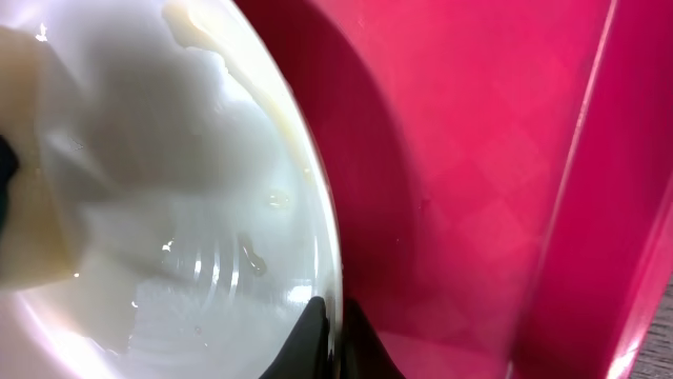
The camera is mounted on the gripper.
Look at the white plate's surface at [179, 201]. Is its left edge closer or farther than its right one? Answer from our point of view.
farther
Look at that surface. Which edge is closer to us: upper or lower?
upper
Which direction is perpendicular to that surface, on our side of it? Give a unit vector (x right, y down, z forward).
(-0.28, 0.22, -0.93)
